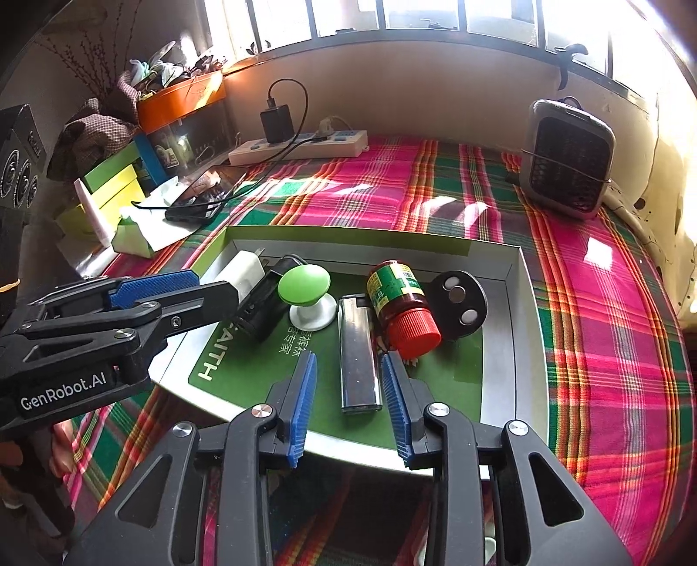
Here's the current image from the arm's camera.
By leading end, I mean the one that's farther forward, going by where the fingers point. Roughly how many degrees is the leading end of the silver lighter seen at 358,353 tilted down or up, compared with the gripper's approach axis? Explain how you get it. Ends: upper 355,294; lower 360,412
Axis, lower to upper (right, down, forward): [-0.02, -0.72, 0.69]
Fingers: [-0.01, -0.22, 0.97]
Result: 34 deg up.
